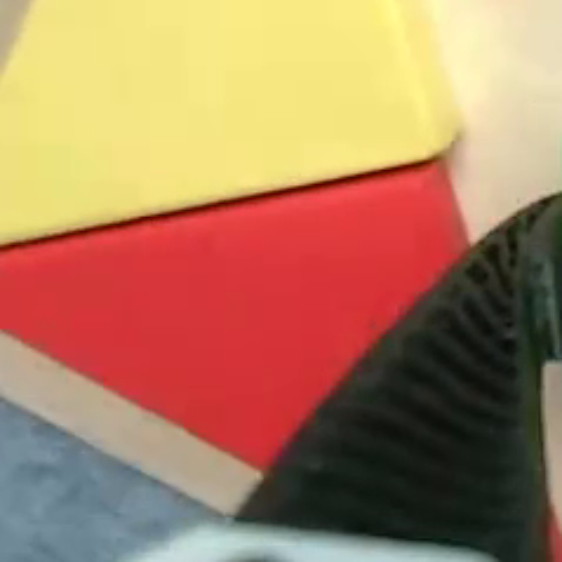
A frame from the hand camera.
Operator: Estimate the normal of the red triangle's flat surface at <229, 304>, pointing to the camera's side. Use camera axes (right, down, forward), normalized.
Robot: x=-0.39, y=0.47, z=-0.79
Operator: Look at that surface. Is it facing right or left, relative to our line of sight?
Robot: Left.
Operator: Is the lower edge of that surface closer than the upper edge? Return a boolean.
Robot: False
